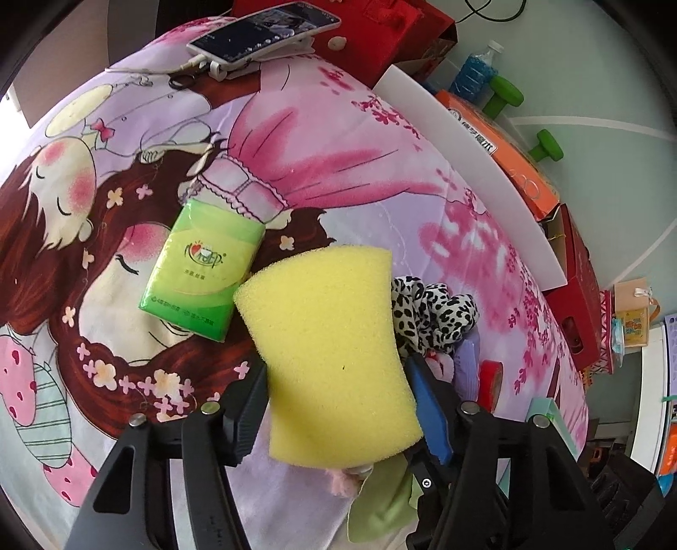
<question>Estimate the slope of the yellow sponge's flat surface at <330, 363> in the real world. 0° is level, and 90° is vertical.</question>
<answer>35 degrees</answer>
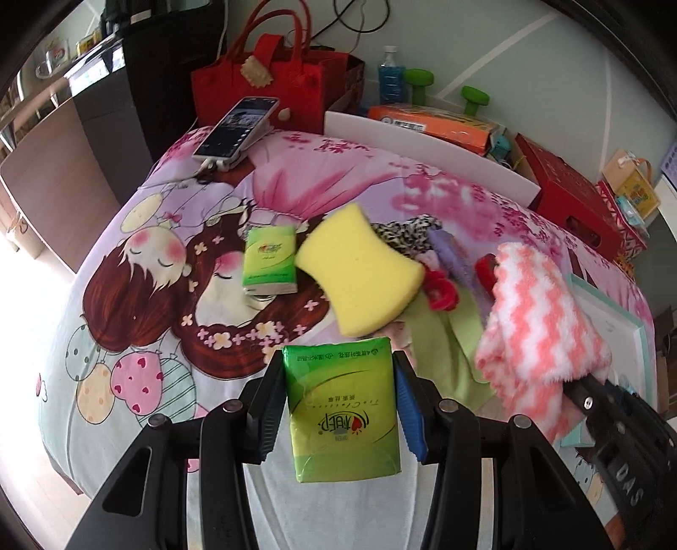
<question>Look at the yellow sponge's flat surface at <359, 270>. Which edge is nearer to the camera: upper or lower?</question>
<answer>lower</answer>
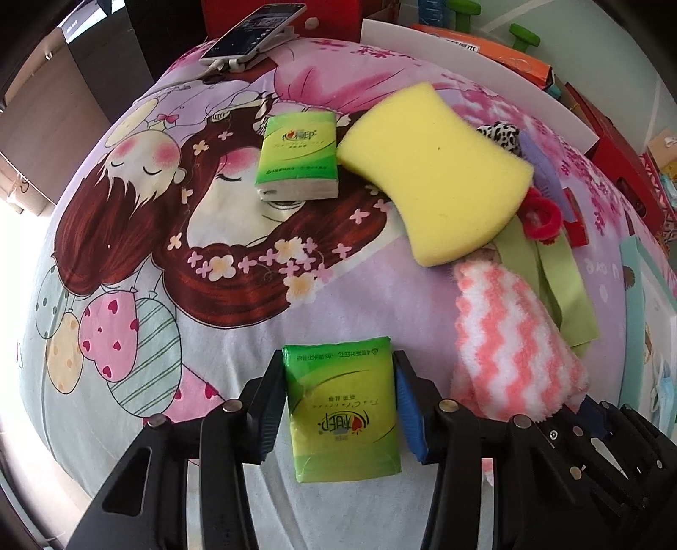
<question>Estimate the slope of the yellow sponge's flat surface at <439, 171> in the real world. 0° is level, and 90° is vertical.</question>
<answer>35 degrees</answer>
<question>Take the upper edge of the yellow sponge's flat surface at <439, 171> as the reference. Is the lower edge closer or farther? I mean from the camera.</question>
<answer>closer</answer>
